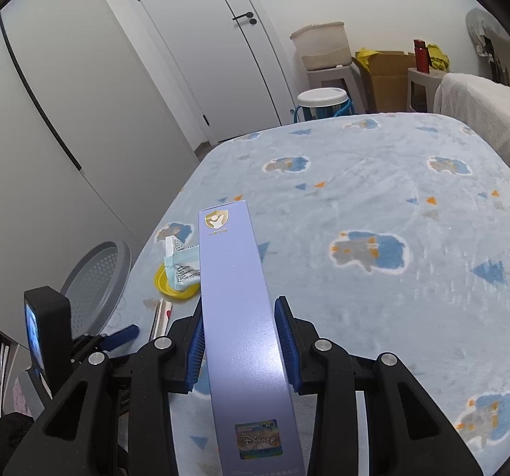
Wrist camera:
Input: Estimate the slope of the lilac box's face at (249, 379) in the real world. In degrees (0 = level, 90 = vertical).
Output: 14°
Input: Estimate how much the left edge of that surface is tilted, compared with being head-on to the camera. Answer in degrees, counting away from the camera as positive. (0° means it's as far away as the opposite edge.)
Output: 6
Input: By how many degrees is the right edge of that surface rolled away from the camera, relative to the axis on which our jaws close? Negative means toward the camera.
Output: -8
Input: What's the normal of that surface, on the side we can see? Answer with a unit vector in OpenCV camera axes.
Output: x=-0.09, y=-0.68, z=-0.73
